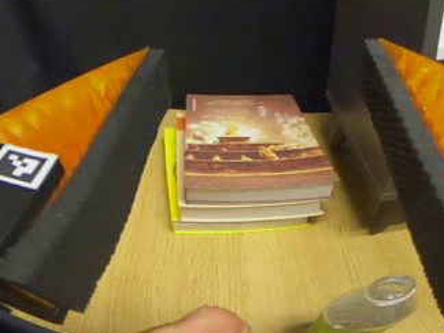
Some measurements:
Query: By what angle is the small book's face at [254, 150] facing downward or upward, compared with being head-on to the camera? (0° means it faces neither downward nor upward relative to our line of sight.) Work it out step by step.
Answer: Normal (right, down, forward): x=0.06, y=-0.73, z=-0.68
Result: 50 degrees up
